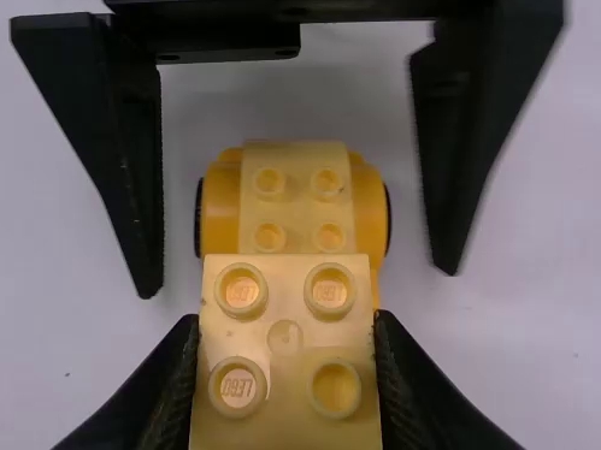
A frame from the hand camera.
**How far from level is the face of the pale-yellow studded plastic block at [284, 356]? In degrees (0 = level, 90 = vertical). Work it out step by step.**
Normal (right, down, forward): (0.03, -0.40, -0.91)
Up: (0.08, -0.35, -0.93)
Result: 4°

